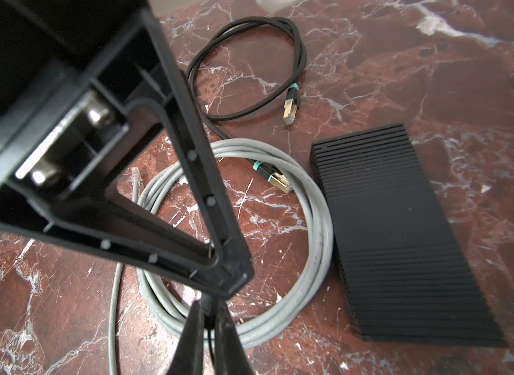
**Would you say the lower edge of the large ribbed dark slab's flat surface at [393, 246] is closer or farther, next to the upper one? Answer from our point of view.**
Closer.

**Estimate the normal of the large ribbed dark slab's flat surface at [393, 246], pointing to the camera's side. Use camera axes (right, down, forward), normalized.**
x=-0.15, y=-0.39, z=-0.91

